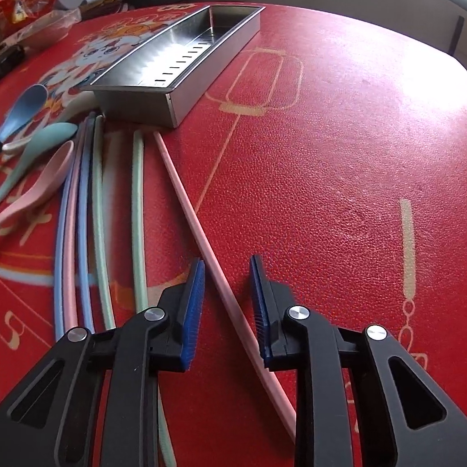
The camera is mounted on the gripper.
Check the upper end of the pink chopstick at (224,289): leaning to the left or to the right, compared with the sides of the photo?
Left
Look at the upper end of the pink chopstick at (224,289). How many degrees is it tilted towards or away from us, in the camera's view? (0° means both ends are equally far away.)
Away by 23°
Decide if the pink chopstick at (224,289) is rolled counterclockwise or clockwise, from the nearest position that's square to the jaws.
CCW
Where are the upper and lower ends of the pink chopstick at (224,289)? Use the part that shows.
(156,132) and (300,438)
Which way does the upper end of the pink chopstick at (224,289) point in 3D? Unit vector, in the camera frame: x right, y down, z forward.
x=-0.42, y=-0.81, z=0.41
